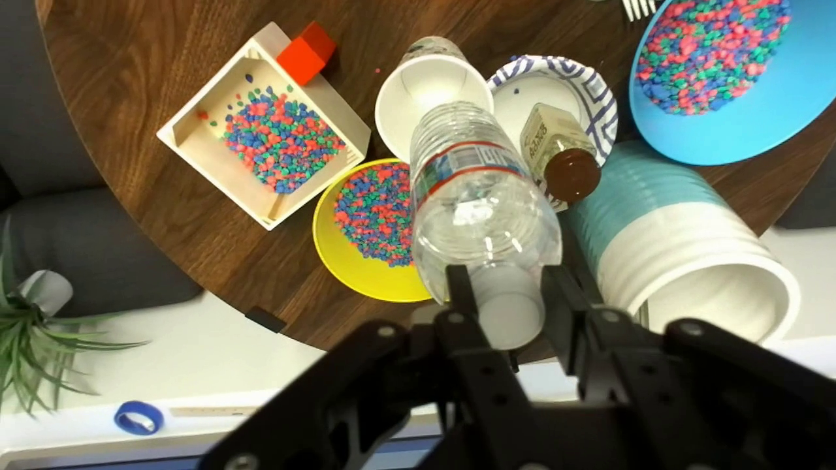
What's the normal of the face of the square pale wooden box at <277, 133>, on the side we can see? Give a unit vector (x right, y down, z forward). (-0.02, 0.49, -0.87)
